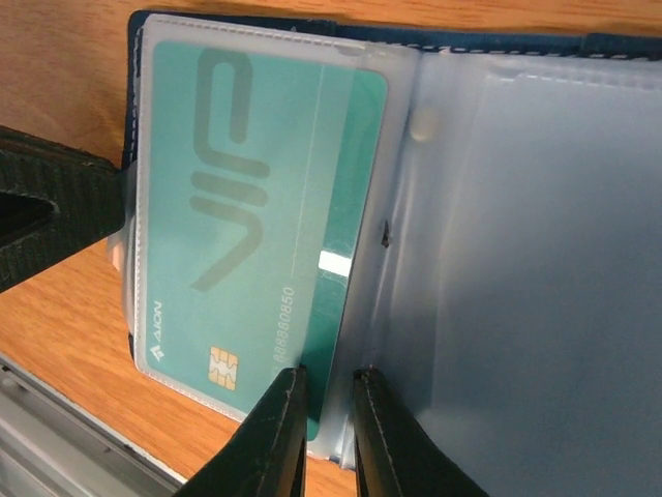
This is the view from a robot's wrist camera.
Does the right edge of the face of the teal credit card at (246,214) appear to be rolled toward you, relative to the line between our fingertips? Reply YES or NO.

YES

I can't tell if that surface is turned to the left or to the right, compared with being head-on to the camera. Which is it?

to the left

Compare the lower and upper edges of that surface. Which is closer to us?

the upper edge

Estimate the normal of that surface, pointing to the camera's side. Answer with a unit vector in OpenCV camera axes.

(-0.39, 0.24, -0.89)

